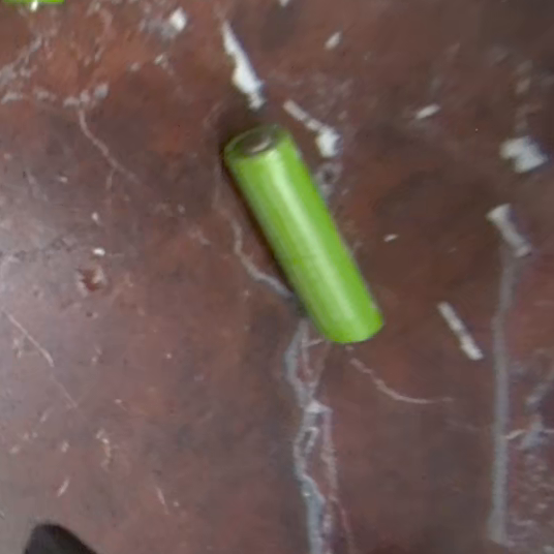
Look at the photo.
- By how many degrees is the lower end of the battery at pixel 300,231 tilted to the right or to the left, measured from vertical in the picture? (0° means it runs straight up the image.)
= right by 28°
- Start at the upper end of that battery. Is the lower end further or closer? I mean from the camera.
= further
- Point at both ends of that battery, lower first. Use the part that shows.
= 359,341 and 246,131
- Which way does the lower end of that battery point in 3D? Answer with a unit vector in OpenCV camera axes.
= [0.32, 0.75, 0.57]
